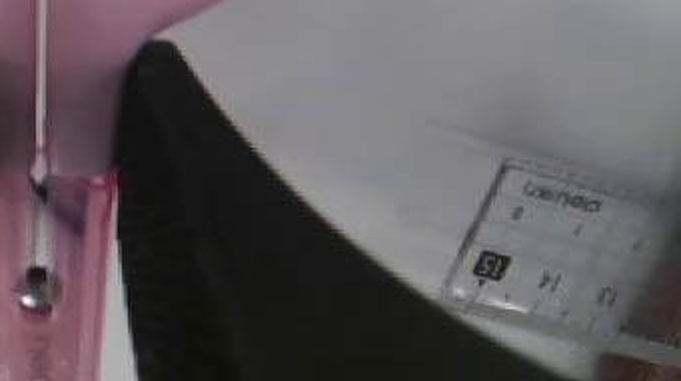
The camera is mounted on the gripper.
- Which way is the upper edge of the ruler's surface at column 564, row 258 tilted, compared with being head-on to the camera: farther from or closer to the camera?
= Closer
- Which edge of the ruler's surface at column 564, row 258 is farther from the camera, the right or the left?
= Right
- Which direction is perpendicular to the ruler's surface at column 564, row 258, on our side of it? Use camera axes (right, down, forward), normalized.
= [0.20, 0.57, -0.80]
